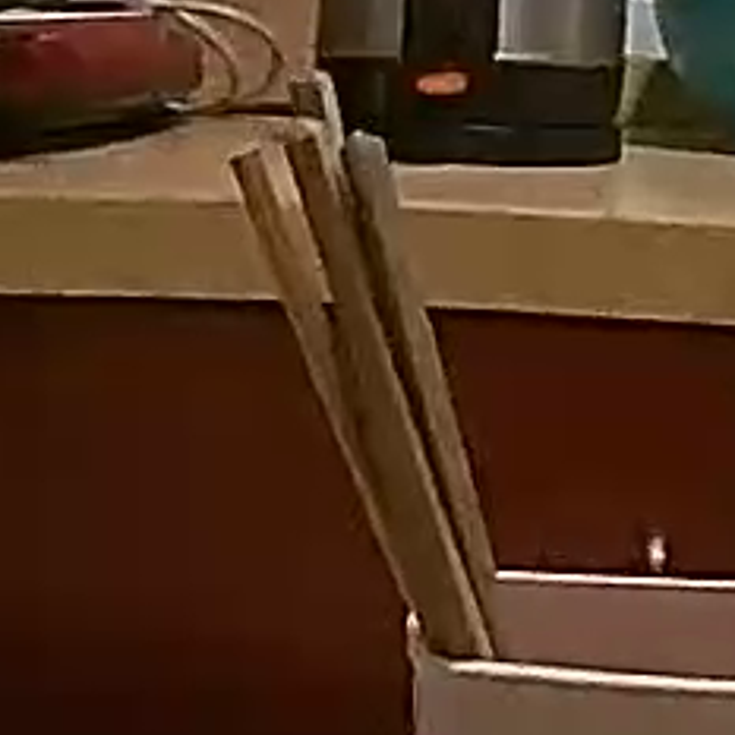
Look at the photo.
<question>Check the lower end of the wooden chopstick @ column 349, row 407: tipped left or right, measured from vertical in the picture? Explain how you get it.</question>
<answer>Ends: lower column 457, row 665; upper column 244, row 149
Result: right</answer>
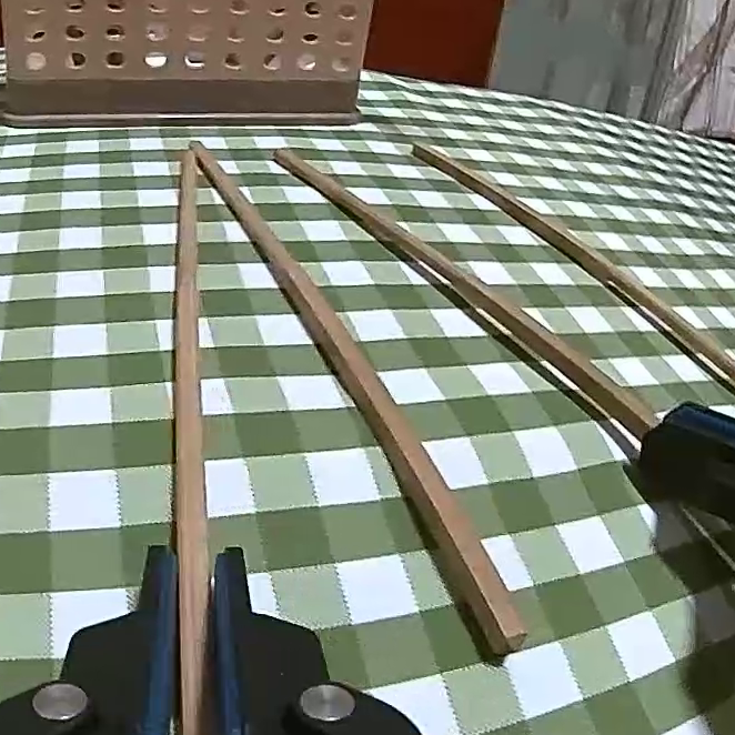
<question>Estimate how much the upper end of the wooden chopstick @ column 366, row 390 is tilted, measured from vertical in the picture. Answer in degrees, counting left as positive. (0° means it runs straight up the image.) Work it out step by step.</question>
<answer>Ends: upper column 196, row 142; lower column 517, row 648
Result: 32</answer>
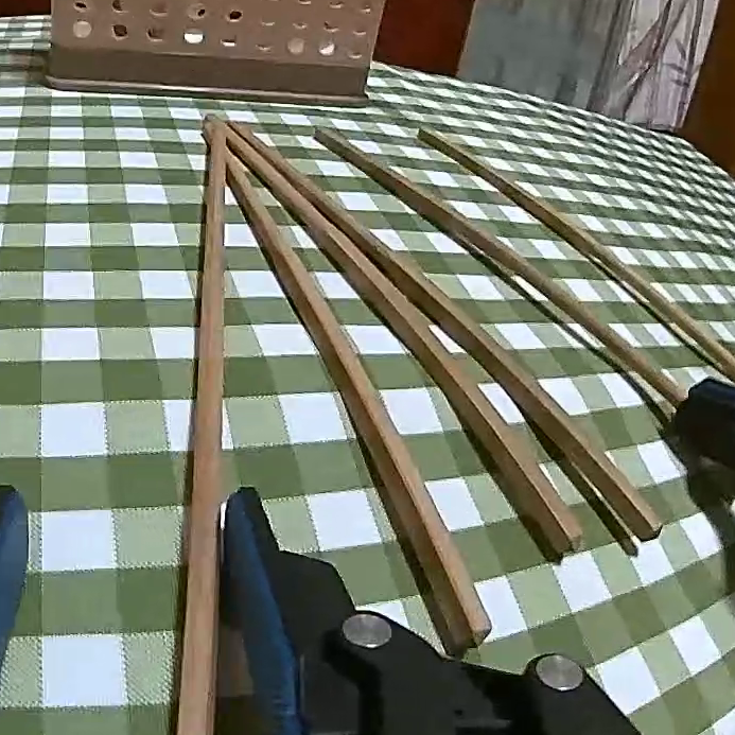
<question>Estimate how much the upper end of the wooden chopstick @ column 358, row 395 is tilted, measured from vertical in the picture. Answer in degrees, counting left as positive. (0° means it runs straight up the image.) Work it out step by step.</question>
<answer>Ends: upper column 219, row 151; lower column 474, row 646
Result: 27</answer>
